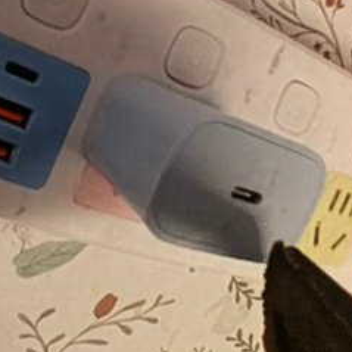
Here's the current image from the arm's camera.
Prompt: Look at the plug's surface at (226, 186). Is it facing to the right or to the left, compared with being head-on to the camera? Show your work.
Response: Normal (right, down, forward): (0.44, 0.34, -0.83)
Result: To the right.

